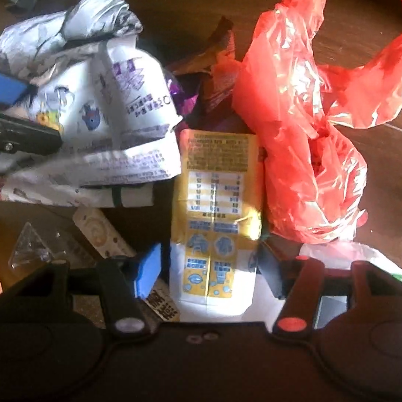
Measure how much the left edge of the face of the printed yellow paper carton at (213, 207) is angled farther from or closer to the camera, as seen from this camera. Farther from the camera by 2°
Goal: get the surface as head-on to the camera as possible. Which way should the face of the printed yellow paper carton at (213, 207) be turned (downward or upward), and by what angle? Turn it upward by 5°
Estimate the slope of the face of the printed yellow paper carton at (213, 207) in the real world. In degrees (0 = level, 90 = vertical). 7°
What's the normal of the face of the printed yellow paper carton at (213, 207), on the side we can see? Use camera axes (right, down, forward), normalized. x=-0.08, y=0.06, z=-0.99
